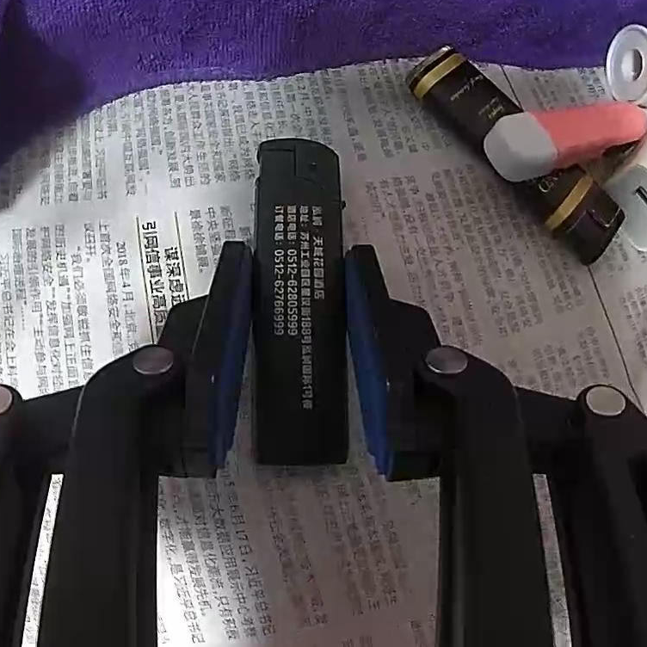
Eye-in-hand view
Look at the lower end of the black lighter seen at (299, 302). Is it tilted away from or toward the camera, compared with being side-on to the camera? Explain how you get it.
Ends: lower (302, 466); upper (296, 137)
Axis, upper to lower (right, down, forward): [0.03, 0.99, -0.13]
Result: Toward.
